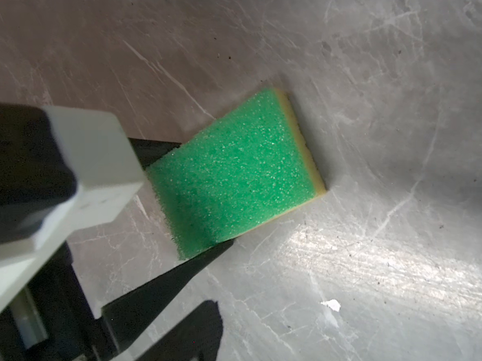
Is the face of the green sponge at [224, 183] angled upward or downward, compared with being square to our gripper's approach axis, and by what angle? Upward by 21 degrees
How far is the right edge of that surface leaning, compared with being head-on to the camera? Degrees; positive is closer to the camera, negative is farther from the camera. 43
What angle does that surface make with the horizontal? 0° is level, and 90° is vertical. 2 degrees
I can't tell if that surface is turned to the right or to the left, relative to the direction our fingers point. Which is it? To the left
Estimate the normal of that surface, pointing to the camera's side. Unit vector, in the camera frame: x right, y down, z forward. [-0.63, 0.17, -0.76]
